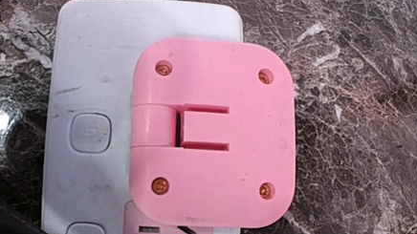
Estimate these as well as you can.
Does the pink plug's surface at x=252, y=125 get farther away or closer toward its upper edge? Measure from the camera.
Farther away.
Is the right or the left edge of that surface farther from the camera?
Right.
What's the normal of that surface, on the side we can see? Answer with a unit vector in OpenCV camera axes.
(0.17, -0.23, -0.96)
